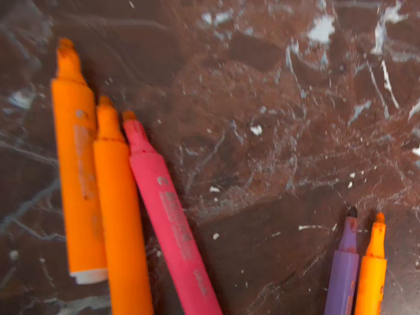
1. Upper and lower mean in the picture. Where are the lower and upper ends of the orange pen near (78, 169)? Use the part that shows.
(86, 284) and (68, 39)
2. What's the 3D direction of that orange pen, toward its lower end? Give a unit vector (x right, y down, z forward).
x=0.06, y=0.92, z=-0.38
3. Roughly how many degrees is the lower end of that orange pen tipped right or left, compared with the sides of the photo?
4° right
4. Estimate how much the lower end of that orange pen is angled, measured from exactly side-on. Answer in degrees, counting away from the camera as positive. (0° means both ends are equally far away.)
-22
